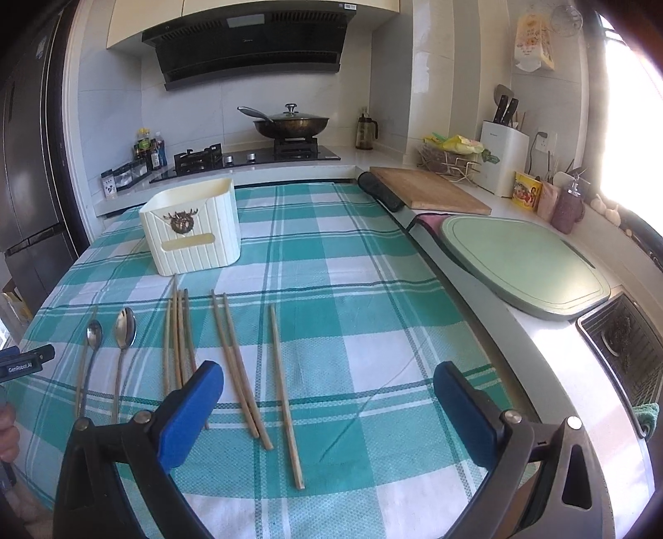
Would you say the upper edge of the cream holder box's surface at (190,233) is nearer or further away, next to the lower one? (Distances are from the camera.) Nearer.
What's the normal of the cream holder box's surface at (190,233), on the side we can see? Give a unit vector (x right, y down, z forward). [0.28, 0.56, -0.78]
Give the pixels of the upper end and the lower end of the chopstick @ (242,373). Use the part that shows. (223,293) and (268,450)
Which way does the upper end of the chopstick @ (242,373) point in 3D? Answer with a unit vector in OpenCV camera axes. [-0.44, -0.51, 0.74]
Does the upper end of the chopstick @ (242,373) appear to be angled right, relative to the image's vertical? No.
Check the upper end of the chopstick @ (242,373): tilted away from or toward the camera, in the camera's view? Away.
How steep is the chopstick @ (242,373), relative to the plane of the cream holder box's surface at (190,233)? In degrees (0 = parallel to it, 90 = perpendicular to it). 80 deg.
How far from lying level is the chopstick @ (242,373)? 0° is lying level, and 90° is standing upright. 1 deg.
